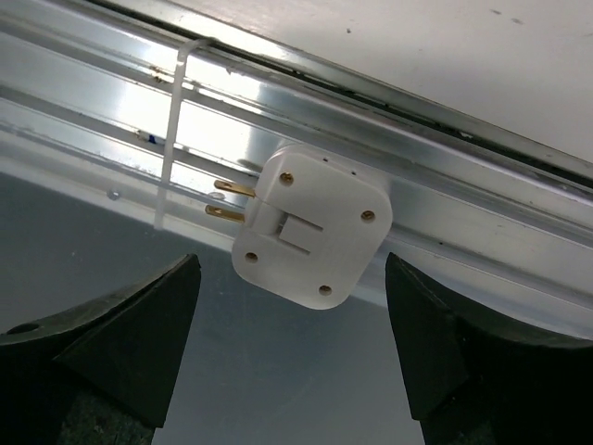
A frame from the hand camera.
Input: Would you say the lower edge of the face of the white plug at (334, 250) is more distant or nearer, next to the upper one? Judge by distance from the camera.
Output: more distant
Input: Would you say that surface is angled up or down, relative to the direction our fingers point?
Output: up
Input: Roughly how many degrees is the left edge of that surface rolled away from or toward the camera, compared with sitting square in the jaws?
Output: 7 degrees away
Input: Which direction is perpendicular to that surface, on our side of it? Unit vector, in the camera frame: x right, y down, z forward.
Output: [-0.15, 0.38, -0.91]
